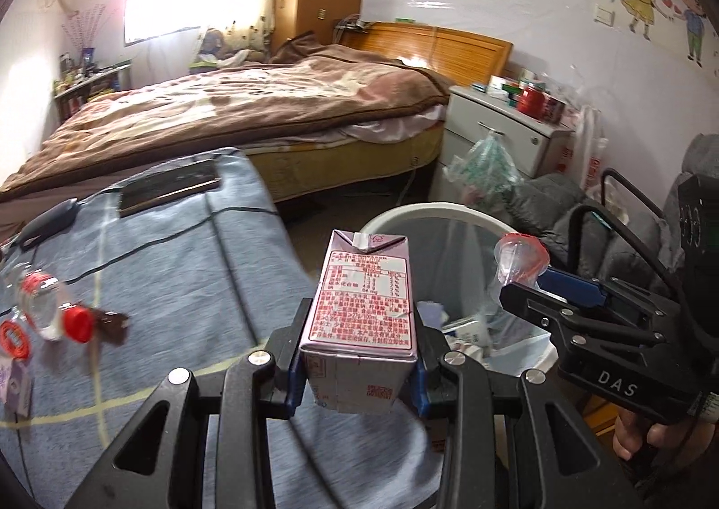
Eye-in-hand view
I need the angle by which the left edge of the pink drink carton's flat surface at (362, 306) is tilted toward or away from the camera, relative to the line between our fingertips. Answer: Toward by 3°
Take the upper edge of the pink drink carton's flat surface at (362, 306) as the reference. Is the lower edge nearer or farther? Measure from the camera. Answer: Nearer
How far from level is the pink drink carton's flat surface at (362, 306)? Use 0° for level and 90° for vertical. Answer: 9°
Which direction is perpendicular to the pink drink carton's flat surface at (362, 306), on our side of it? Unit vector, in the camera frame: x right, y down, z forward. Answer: x=0.07, y=-0.78, z=-0.63
